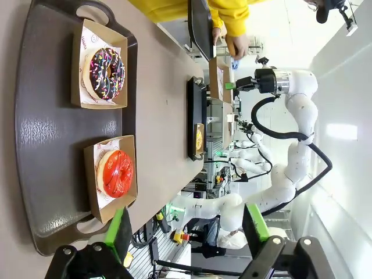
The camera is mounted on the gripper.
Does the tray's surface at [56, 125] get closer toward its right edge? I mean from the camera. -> No
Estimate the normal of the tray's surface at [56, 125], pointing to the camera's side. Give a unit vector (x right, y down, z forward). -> [0.95, 0.03, -0.31]
